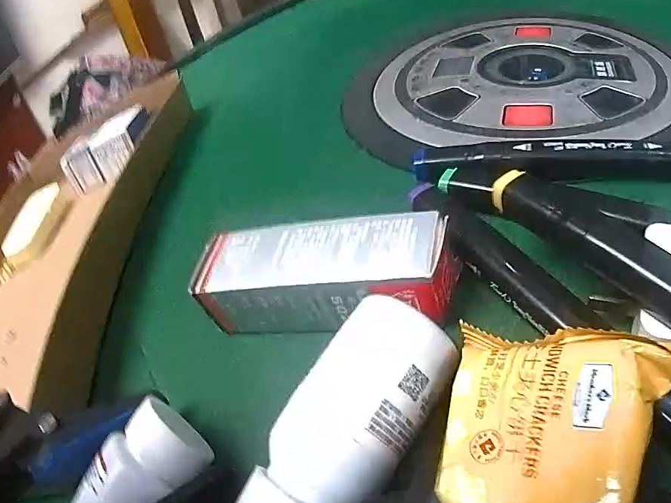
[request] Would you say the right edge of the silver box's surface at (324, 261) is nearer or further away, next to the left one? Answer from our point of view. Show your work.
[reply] Normal (right, down, forward): (-0.36, -0.62, -0.69)
Result: nearer
